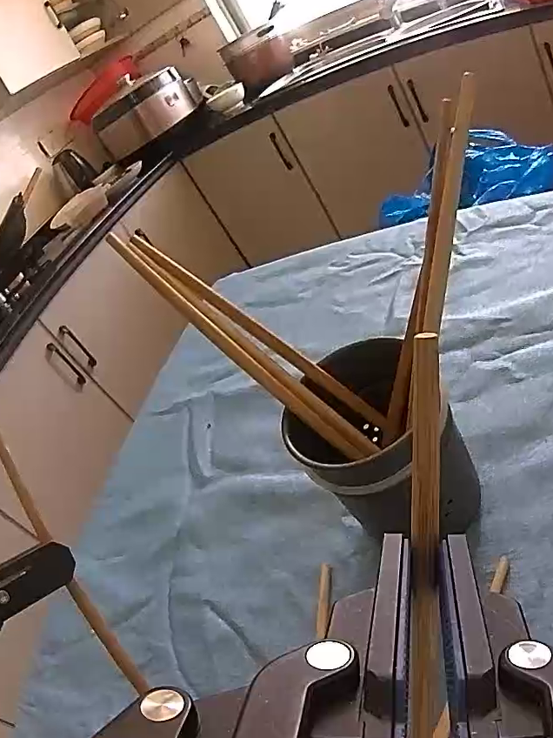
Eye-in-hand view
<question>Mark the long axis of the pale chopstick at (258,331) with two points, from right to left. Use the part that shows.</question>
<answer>(387,424) and (131,238)</answer>
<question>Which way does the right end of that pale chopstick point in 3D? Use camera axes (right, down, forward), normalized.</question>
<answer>x=0.81, y=0.57, z=0.14</answer>
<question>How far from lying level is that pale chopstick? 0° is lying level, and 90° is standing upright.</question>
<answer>60°</answer>
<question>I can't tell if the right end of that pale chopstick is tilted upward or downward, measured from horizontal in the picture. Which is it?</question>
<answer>down</answer>
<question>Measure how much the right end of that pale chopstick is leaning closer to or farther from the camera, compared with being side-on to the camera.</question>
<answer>5° farther</answer>
